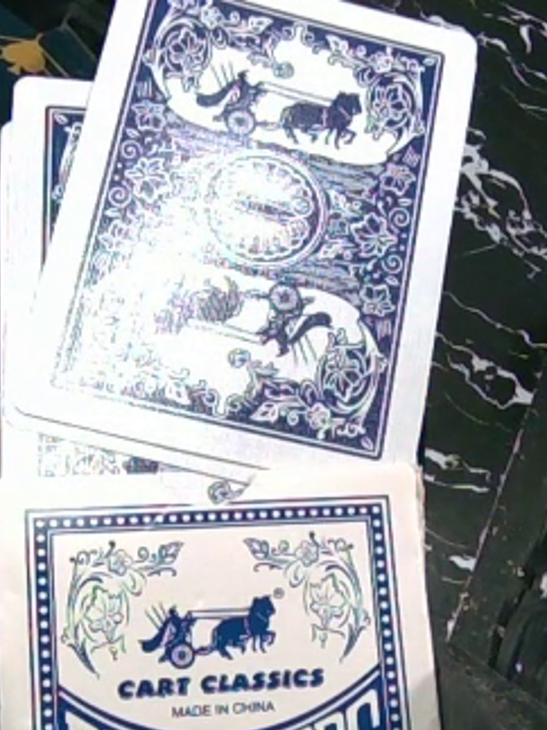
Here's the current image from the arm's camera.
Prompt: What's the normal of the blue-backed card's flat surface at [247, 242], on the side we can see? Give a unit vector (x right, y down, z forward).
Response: x=0.16, y=-0.39, z=-0.91

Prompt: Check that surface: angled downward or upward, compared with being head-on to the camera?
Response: up

